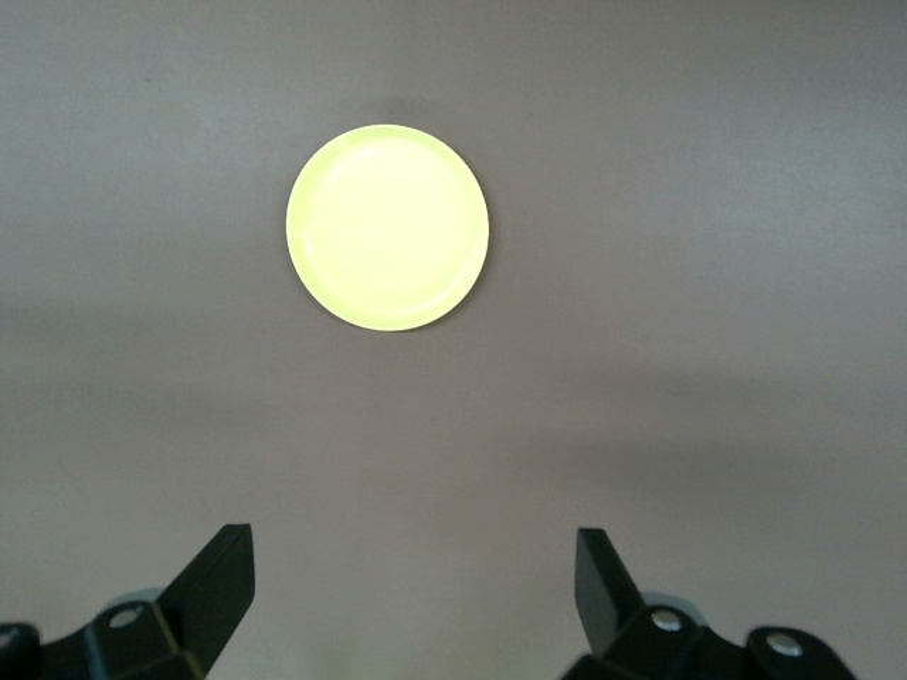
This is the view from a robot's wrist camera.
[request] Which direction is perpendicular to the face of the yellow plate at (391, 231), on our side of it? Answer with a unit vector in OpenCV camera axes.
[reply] x=-0.03, y=0.21, z=-0.98
